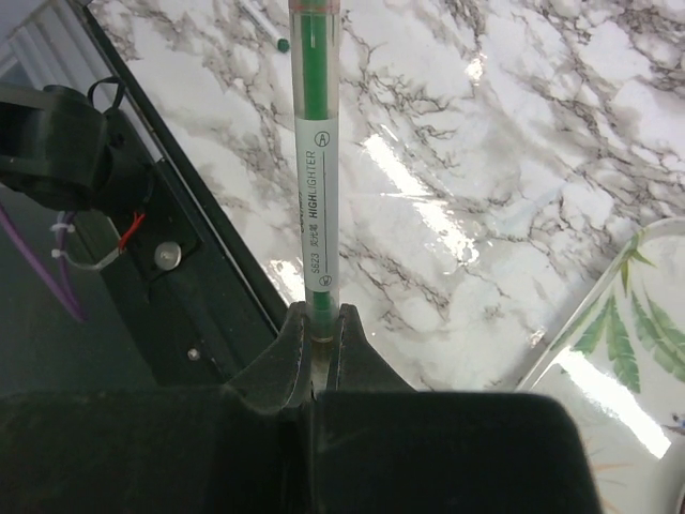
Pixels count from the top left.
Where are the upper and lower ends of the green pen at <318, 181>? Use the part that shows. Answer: <313, 0> and <323, 341>
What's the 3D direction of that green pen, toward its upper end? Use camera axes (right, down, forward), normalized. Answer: x=0.00, y=-0.84, z=-0.55
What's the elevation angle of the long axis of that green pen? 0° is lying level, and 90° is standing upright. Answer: 41°
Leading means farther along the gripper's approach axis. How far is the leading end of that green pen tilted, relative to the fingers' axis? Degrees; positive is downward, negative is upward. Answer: -74
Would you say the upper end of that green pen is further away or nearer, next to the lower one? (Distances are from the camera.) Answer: nearer
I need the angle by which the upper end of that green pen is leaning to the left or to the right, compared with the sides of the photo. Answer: 2° to the left
